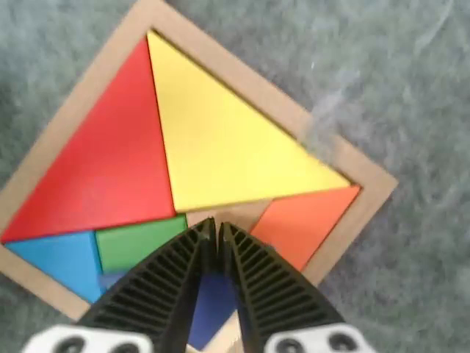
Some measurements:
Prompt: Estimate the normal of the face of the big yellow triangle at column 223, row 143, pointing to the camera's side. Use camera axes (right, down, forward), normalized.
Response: x=0.02, y=0.05, z=-1.00

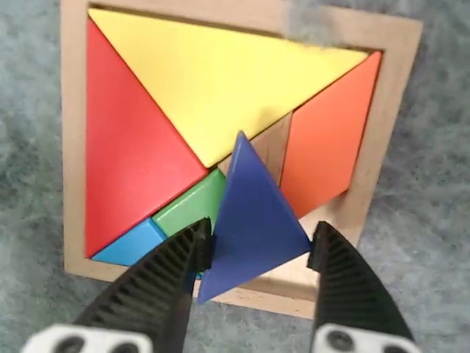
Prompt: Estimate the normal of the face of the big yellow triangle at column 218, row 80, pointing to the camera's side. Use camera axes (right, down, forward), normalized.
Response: x=-0.12, y=0.27, z=-0.96

